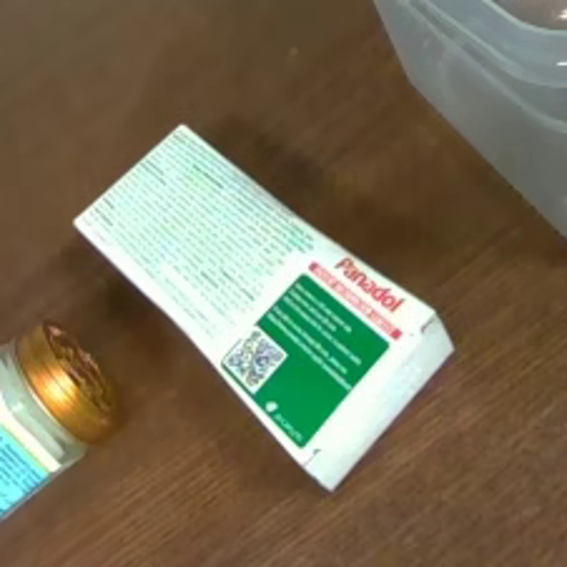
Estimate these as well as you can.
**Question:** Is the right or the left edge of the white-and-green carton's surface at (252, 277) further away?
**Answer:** left

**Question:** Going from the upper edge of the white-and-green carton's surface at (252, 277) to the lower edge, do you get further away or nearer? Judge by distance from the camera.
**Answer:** nearer

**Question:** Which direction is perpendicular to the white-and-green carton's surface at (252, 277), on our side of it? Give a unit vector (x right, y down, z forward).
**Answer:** (-0.36, -0.46, -0.81)

